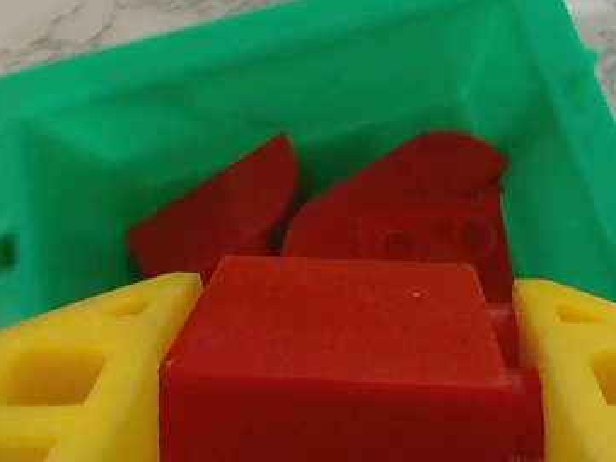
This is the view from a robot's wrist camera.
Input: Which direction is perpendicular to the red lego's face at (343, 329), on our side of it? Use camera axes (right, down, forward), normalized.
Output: [0.00, -0.90, -0.43]
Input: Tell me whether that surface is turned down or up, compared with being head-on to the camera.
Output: Up
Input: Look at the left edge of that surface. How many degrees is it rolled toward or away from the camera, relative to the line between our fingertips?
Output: Toward by 1°
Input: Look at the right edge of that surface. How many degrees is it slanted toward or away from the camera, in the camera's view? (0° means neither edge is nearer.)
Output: Away by 2°
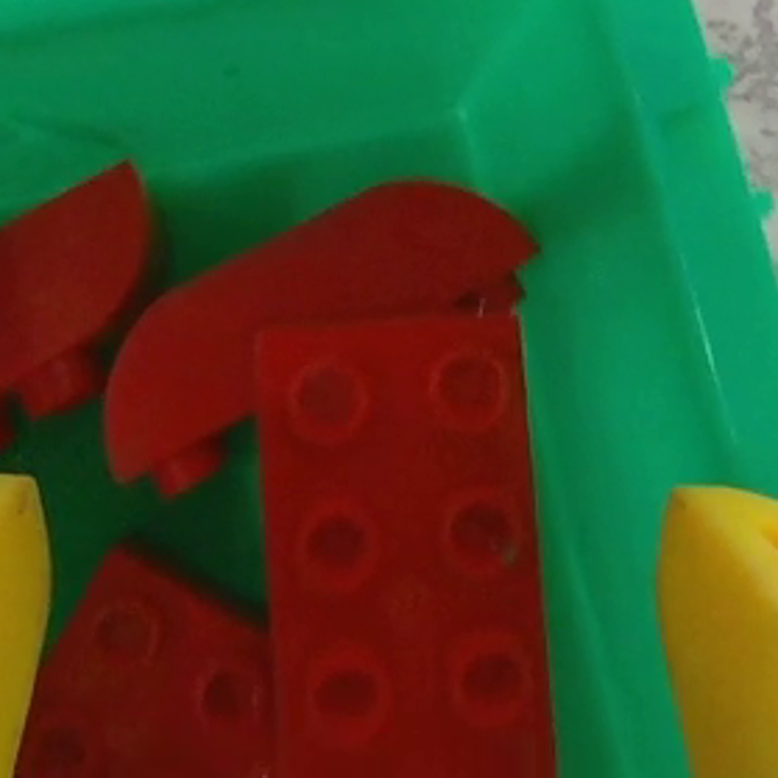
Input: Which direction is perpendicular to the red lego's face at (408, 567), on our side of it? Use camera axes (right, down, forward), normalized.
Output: [0.05, 0.08, -1.00]
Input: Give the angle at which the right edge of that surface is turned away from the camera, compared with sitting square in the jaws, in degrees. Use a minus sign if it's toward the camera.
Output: 1
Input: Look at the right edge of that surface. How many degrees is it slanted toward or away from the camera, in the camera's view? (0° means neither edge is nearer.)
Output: Away by 4°
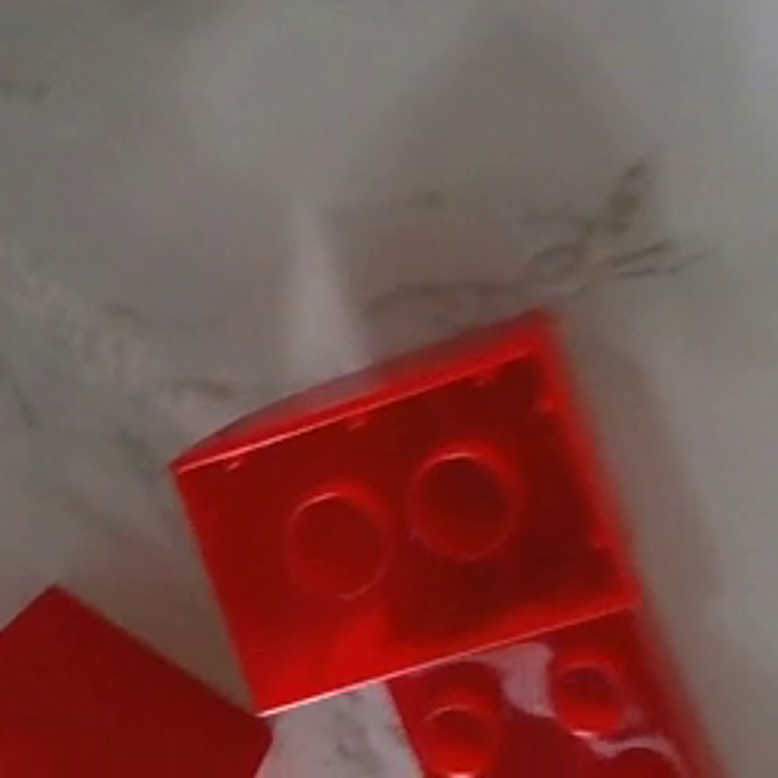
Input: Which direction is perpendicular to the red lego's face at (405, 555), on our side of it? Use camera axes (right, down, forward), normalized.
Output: [-0.22, 0.18, -0.96]
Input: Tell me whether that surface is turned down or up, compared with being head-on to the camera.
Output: Down
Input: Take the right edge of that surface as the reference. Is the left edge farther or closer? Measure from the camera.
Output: Farther
